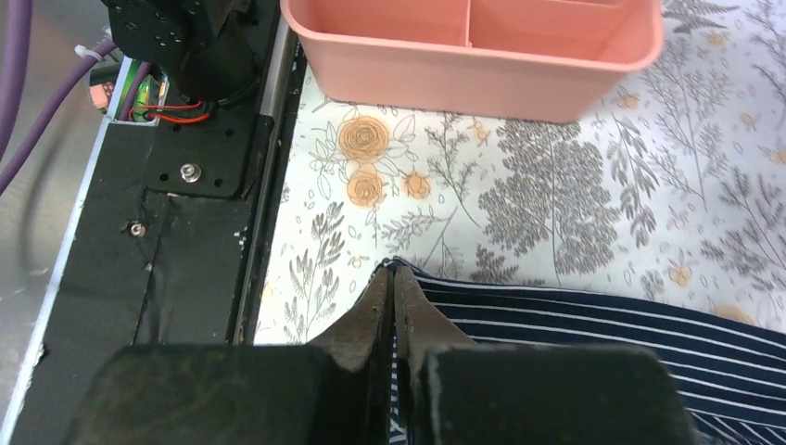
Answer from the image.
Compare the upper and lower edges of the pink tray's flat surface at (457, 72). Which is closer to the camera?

upper

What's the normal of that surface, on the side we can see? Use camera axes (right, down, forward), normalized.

(-0.10, 0.98, -0.16)

